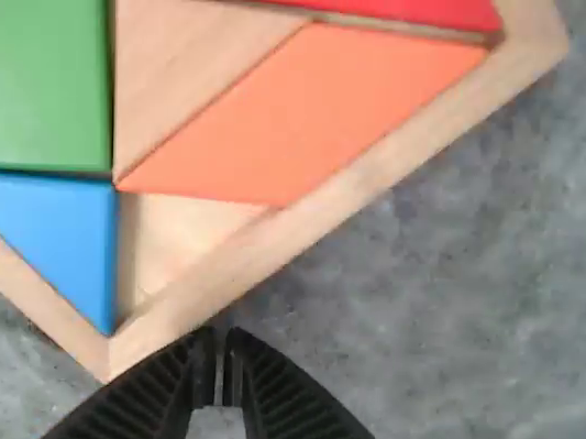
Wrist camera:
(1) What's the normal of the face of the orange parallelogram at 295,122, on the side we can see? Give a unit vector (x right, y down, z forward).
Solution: x=0.16, y=0.32, z=-0.93
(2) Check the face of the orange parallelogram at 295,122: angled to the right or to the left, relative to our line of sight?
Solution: Right
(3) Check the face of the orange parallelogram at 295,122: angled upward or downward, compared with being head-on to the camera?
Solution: Down
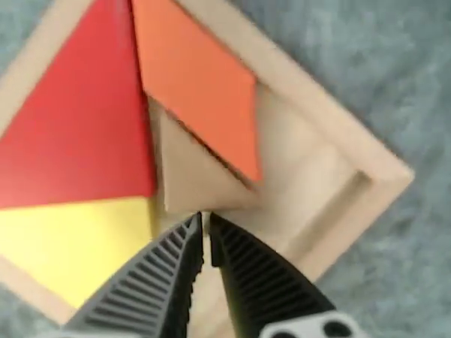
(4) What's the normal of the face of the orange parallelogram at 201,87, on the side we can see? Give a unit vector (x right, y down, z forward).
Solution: x=-0.06, y=0.14, z=-0.99
